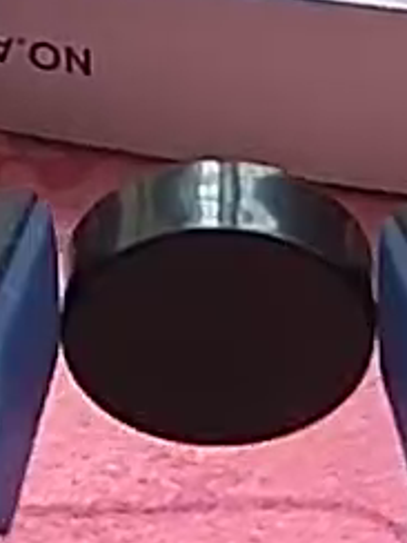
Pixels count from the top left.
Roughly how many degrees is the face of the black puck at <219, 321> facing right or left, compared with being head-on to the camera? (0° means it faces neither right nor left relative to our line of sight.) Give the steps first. Normal (right, down, forward): [-0.06, 0.55, -0.83]
Result: 4° left
